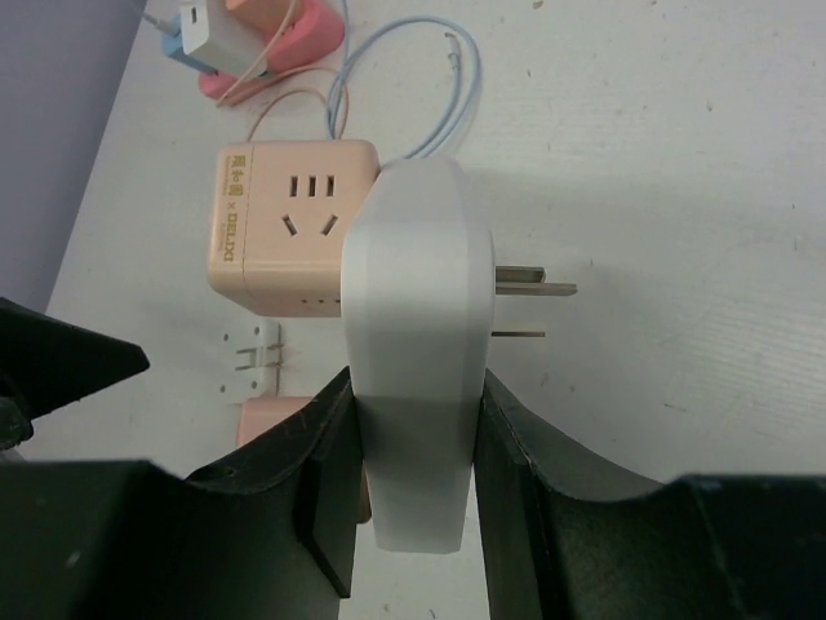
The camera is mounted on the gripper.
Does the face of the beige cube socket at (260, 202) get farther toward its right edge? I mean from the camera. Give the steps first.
Normal (right, down, forward): x=-0.09, y=-0.22, z=-0.97
Result: no
